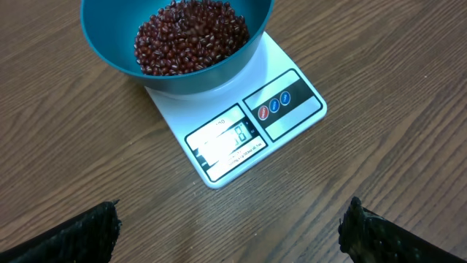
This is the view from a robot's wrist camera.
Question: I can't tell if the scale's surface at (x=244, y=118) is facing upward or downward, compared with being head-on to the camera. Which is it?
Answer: up

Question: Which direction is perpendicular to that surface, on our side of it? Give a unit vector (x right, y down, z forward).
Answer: (-0.02, -0.25, -0.97)

